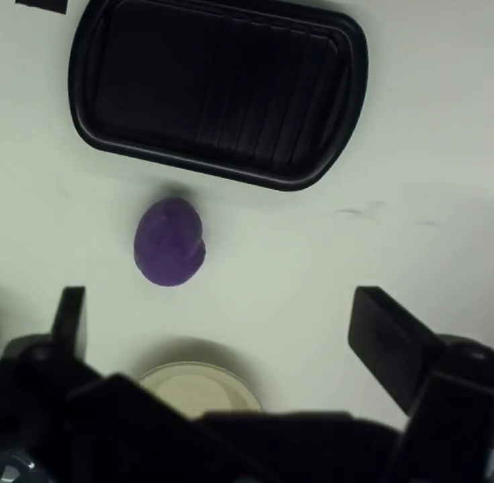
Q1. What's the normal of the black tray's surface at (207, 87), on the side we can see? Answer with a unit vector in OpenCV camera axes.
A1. (0.09, 0.29, -0.95)

